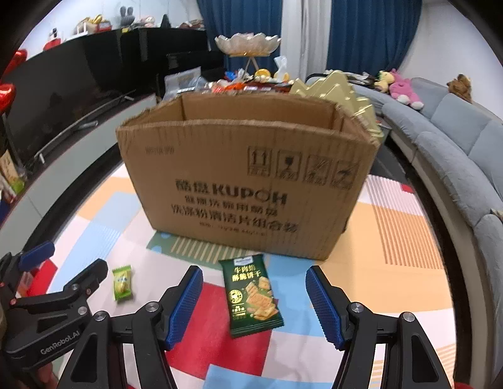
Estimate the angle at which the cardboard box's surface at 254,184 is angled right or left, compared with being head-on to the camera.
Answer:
Left by 14 deg.
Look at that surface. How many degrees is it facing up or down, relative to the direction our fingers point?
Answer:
Down by 32 deg.
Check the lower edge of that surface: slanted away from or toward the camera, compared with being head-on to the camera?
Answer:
Away.
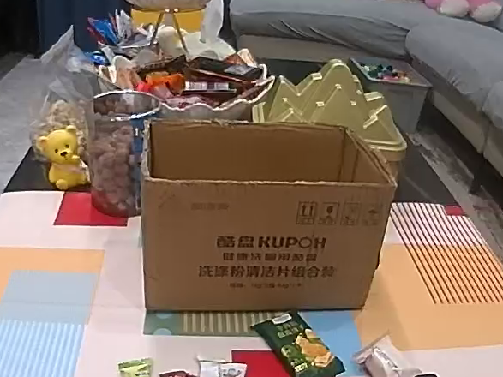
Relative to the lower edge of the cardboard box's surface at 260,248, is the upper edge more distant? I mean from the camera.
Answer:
Nope.
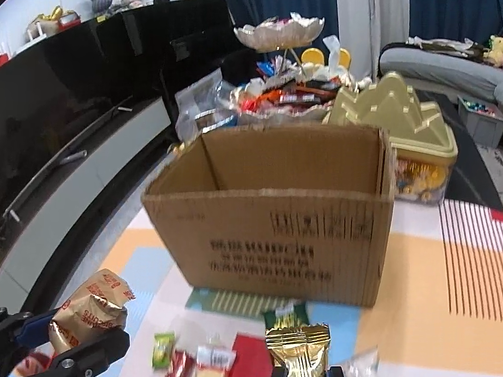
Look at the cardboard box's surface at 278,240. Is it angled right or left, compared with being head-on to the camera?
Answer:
Left.
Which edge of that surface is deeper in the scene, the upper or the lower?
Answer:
Lower.
